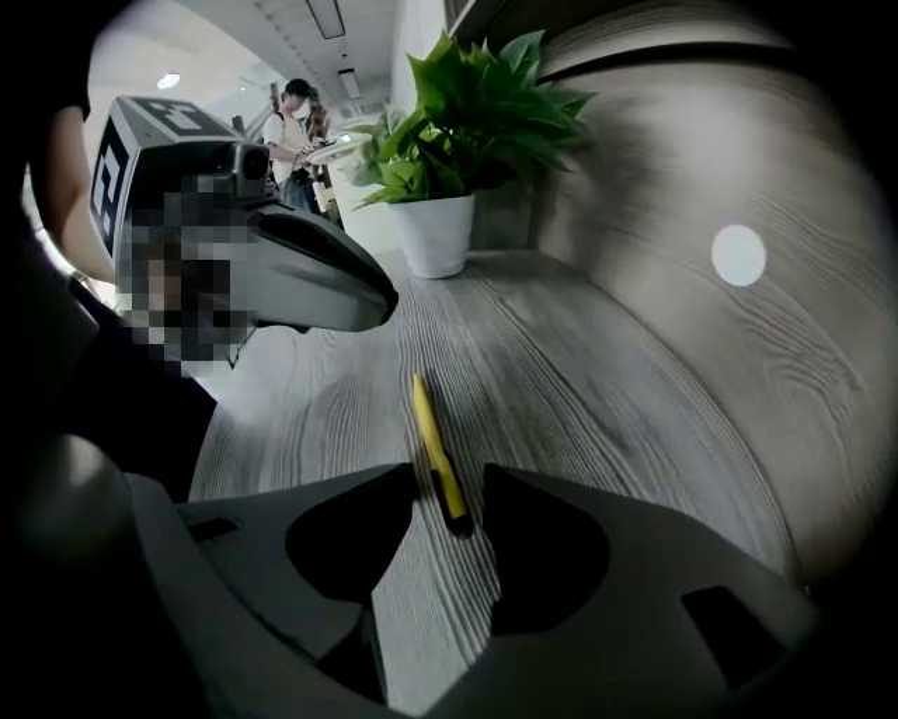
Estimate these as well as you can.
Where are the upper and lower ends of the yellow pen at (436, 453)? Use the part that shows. (413, 374) and (464, 537)
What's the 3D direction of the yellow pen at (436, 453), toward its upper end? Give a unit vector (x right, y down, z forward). x=-0.31, y=-0.66, z=0.69
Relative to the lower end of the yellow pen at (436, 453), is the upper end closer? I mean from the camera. no
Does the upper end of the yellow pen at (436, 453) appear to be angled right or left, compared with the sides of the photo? left
